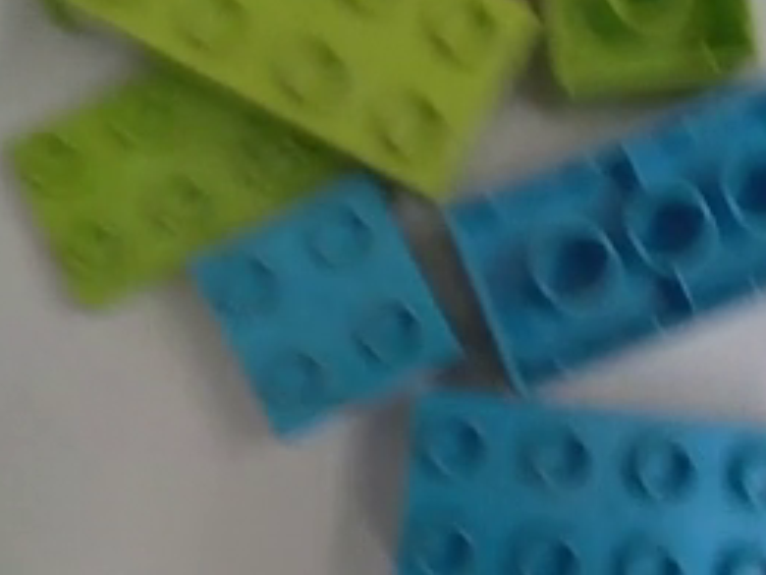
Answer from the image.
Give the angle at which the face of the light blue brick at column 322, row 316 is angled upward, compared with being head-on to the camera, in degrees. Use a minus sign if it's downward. 1
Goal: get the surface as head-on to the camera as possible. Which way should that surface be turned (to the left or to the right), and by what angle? Turn it 7° right
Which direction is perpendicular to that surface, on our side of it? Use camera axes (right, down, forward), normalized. [-0.07, -0.04, -1.00]
